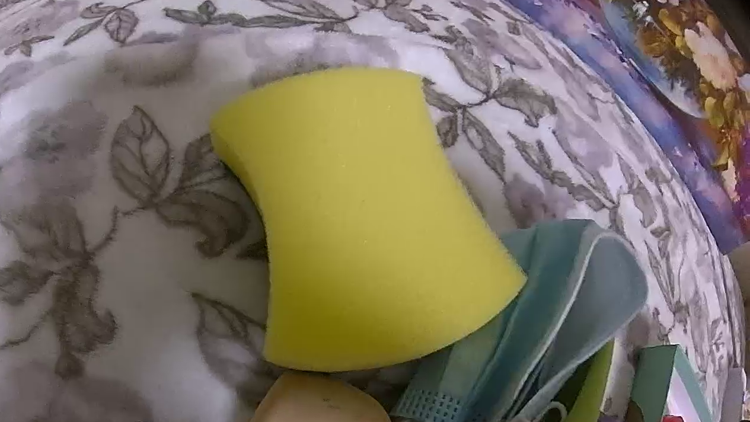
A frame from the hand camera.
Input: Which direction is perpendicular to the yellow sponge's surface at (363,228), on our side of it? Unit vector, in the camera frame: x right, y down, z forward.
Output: [0.20, -0.41, -0.89]
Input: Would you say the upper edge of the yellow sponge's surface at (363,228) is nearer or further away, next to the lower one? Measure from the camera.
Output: Further away.
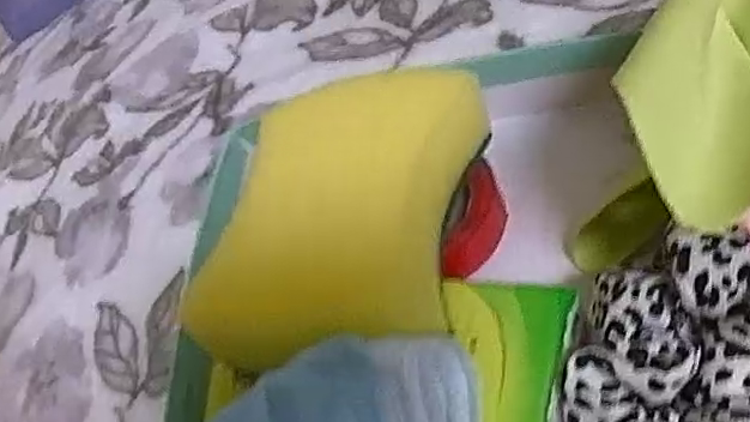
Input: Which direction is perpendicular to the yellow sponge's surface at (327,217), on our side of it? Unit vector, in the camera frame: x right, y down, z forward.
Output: [-0.36, -0.62, -0.70]
